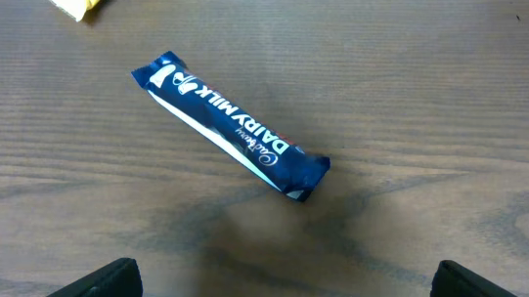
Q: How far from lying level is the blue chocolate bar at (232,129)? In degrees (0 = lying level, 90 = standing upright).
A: 0 deg
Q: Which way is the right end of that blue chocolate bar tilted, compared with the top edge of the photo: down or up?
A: Down
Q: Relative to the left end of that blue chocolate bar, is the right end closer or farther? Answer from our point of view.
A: Closer
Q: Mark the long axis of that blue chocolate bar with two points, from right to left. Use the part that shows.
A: (313,190) and (140,61)
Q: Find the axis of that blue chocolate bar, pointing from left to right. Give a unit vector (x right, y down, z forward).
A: x=0.76, y=0.57, z=-0.32
